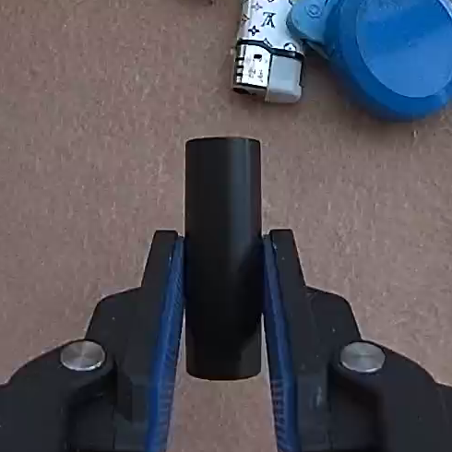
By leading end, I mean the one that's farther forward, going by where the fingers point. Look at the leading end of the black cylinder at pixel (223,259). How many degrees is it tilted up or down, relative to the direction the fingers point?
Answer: 62° up
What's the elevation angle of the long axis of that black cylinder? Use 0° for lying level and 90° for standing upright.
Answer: 8°
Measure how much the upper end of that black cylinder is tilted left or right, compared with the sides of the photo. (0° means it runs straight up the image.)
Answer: 0°
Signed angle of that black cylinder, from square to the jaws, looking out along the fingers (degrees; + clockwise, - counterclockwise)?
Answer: 0
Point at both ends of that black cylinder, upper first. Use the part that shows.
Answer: (223,137) and (222,379)
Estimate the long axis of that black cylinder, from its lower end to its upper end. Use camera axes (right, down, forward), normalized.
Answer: (0.00, -1.00, 0.02)
